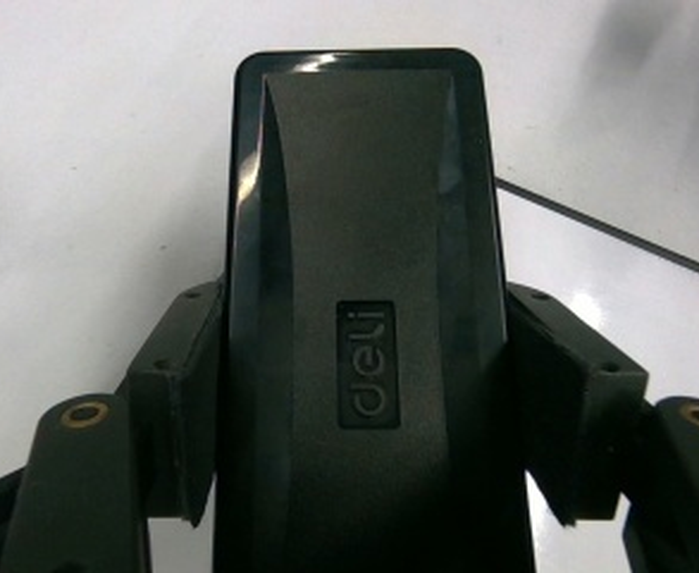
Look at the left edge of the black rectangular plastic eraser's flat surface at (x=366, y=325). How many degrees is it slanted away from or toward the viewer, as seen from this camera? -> toward by 5°
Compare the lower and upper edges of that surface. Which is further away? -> upper
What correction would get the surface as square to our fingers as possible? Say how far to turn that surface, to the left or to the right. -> turn it right by 1°
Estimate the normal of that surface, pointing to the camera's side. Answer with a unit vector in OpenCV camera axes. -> [0.05, -0.24, -0.97]
